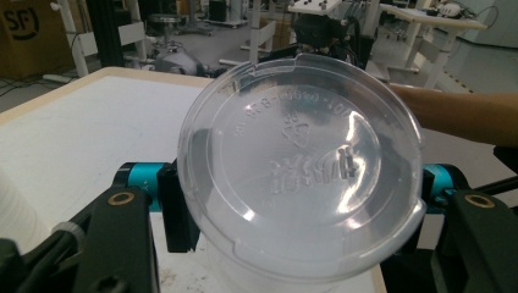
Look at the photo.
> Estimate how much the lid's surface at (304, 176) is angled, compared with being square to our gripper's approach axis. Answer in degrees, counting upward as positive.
43
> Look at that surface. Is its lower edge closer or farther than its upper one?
closer
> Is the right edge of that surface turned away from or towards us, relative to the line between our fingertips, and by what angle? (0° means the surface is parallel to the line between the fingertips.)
2° towards us
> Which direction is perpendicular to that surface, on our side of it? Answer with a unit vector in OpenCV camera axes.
[-0.04, -0.42, -0.91]
